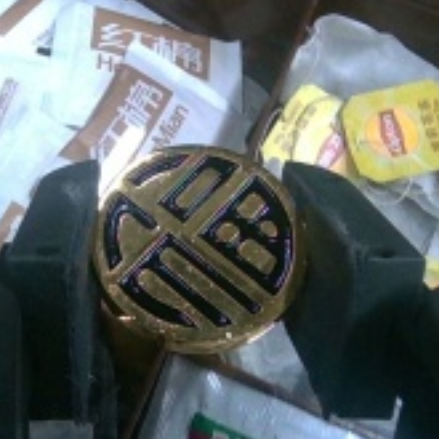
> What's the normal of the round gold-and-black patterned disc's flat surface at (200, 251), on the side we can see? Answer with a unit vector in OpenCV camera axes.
(0.09, -0.38, -0.92)
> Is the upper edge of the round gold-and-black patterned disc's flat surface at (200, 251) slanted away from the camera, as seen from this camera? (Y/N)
Y
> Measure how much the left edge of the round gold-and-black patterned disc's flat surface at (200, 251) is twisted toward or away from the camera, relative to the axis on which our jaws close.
2 degrees away.
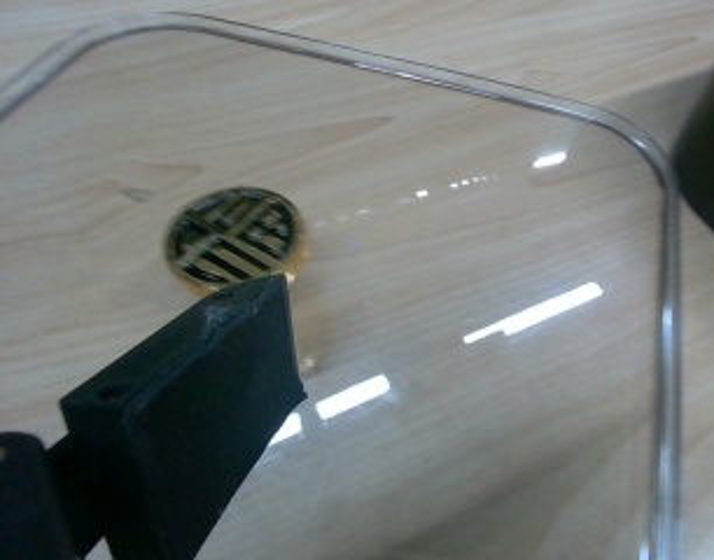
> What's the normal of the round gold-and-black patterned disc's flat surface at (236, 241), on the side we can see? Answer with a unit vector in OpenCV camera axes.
(-0.11, -0.50, -0.86)
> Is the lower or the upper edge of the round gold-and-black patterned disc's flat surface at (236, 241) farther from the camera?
Upper.
